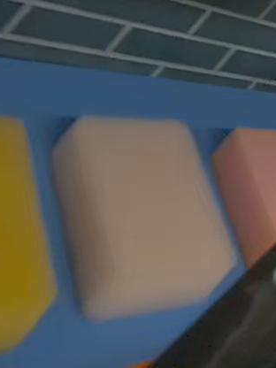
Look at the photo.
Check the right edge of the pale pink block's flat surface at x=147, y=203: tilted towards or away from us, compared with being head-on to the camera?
Away.
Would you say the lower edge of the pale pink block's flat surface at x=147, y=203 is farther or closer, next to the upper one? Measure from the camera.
Closer.
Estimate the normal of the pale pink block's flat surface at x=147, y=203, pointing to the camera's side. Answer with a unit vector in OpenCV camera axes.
(0.45, -0.63, -0.63)
